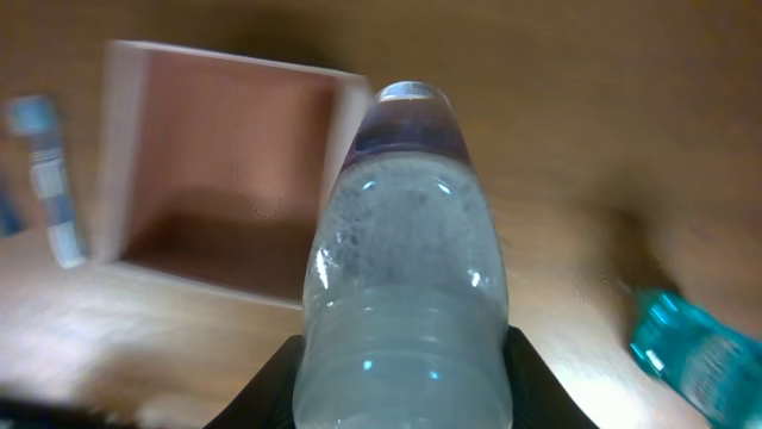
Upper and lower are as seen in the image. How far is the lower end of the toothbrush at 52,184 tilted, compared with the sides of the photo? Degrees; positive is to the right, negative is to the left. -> 13
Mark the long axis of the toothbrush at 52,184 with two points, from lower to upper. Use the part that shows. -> 71,267 and 32,95
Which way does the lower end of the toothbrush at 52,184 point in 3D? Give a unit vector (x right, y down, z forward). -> [0.18, 0.98, 0.06]
